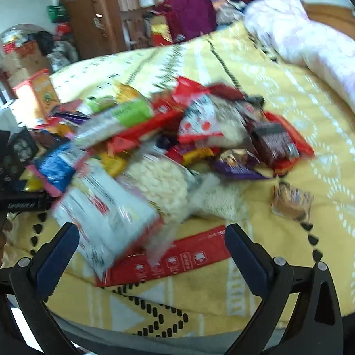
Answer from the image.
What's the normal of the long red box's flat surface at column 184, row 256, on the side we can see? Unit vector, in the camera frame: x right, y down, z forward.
[0.01, -0.53, -0.85]
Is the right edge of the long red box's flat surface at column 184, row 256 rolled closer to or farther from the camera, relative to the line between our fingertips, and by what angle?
6 deg closer to the camera
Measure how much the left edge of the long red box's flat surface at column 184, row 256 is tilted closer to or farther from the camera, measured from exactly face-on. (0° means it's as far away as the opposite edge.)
3 deg closer to the camera
